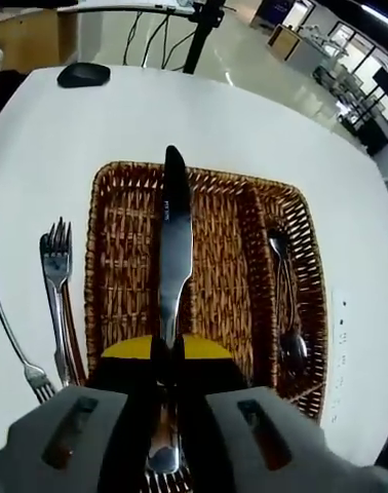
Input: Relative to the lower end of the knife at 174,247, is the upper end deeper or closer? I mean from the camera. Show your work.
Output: Ends: upper 179,146; lower 168,348
Axis, lower to upper (right, down, forward): (0.02, -0.95, 0.32)
Result: deeper
